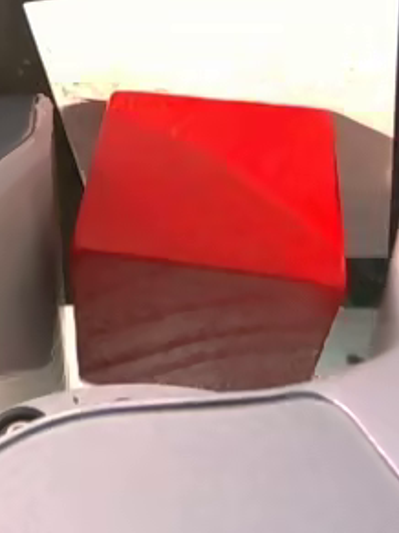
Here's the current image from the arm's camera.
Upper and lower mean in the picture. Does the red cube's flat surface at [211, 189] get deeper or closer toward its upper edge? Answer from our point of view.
Deeper
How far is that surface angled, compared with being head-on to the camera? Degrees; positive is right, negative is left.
6
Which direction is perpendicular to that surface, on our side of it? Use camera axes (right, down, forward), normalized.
[0.07, -0.57, -0.82]
